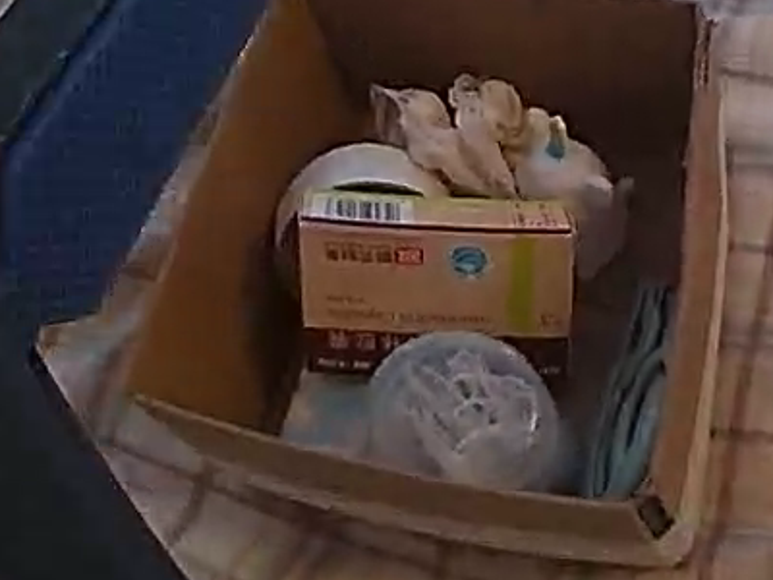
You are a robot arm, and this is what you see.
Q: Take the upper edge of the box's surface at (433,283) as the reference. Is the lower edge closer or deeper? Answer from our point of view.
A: deeper
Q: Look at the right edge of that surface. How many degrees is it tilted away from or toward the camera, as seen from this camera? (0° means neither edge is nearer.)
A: 3° away from the camera
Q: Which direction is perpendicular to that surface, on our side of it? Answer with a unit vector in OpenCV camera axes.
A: x=0.01, y=0.50, z=-0.87
